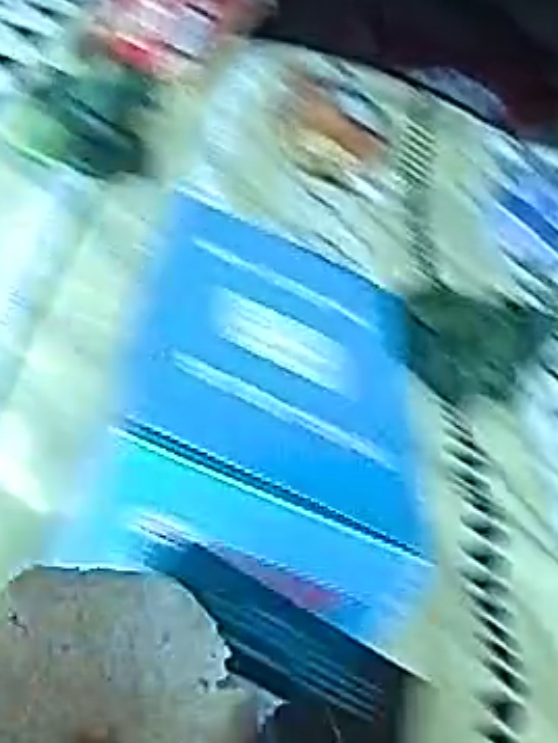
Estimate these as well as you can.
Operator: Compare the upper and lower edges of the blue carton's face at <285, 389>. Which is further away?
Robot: Upper.
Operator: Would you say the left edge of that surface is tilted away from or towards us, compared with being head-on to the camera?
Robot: Towards.
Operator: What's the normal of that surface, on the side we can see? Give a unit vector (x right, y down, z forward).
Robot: [0.44, -0.80, -0.42]
